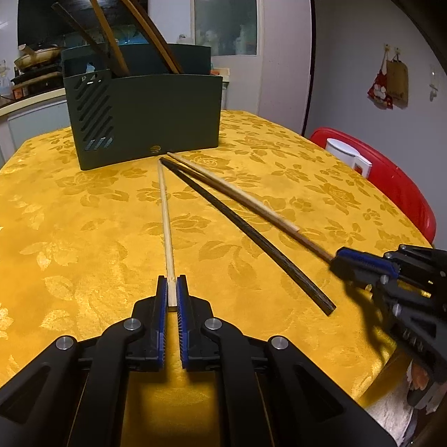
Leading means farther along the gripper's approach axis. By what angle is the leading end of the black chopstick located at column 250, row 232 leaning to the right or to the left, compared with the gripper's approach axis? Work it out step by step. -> Ends: left column 160, row 159; right column 332, row 312
Axis, right to left (right, down, forward): x=-0.63, y=-0.56, z=0.54
Fingers: x=-0.26, y=-0.23, z=0.94
Result: 30° left
